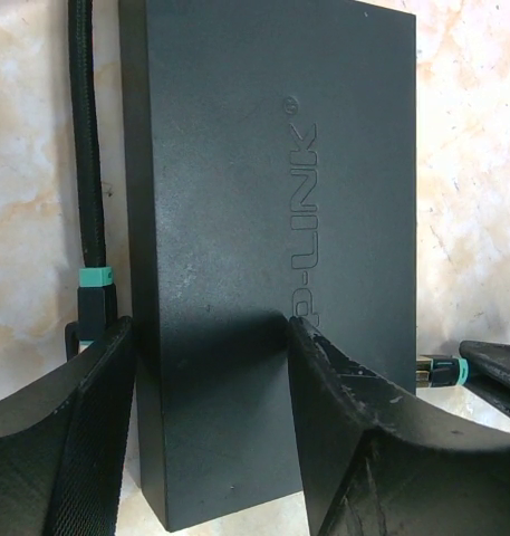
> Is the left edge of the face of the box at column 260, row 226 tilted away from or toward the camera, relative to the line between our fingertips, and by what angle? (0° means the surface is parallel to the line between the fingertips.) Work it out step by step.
Normal (right, down, forward): [0.51, 0.07, -0.86]
Line between the fingertips: [1.00, 0.00, 0.09]
Result: 26° toward
